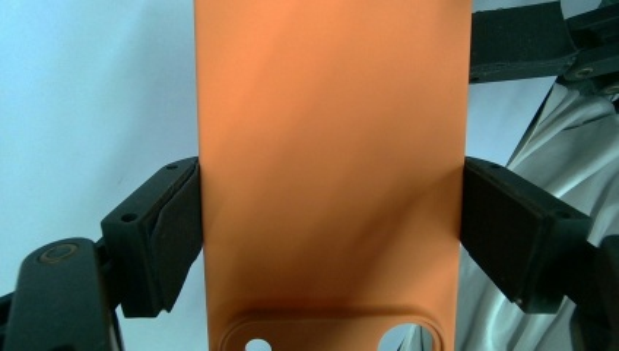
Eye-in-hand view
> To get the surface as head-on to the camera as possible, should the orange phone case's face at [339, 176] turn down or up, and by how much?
turn it 7° up
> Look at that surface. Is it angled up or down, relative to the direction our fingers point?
up
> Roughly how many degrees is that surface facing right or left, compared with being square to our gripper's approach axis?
1° right
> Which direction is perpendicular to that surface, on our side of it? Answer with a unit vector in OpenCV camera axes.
[0.02, 0.12, -0.99]
